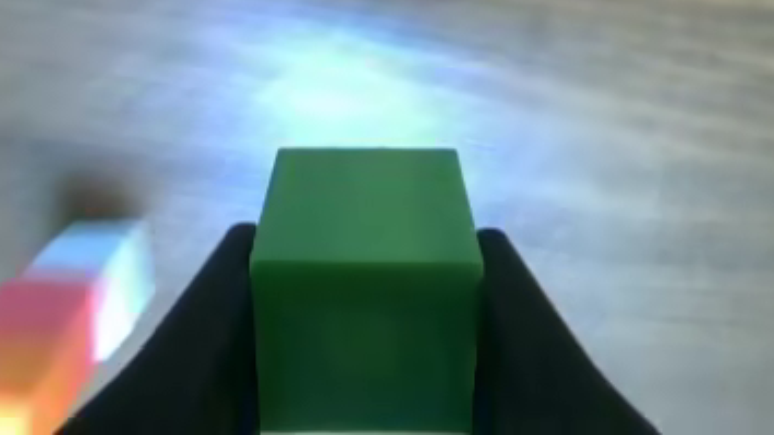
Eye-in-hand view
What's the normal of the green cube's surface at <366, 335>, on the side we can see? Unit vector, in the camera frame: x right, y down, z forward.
x=0.06, y=0.44, z=-0.90
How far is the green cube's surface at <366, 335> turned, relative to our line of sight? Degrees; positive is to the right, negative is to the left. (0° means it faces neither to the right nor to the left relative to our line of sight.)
2
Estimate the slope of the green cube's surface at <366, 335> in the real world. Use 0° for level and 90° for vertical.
4 degrees
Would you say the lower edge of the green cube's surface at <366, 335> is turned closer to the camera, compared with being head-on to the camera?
no
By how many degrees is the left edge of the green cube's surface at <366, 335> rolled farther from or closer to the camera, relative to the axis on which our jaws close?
closer to the camera by 2 degrees
